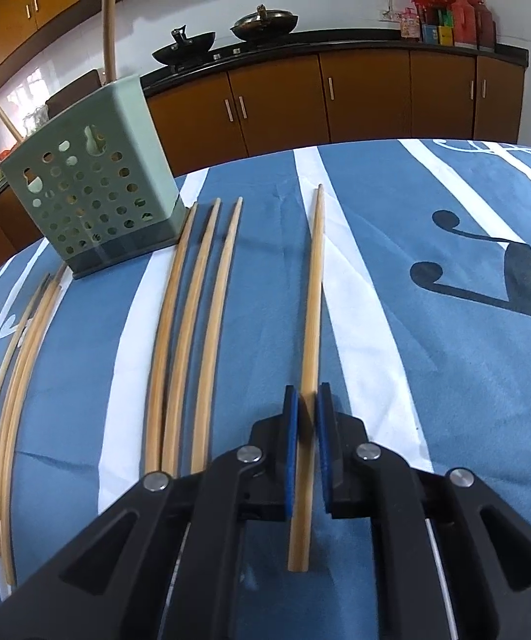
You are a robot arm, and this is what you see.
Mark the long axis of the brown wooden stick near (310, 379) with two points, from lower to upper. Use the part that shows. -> (297, 571) and (320, 184)
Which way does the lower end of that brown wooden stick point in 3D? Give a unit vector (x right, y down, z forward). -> x=-0.14, y=0.78, z=-0.61
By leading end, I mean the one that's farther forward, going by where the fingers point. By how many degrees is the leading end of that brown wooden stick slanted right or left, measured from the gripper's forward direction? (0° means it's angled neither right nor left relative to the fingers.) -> Right by 4°
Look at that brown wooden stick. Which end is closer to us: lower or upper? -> Lower
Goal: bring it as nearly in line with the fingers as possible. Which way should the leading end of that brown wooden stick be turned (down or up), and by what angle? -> Turn it down by 37°
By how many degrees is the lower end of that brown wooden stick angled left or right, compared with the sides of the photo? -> Left by 3°
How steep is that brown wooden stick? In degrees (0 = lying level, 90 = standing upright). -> 1°
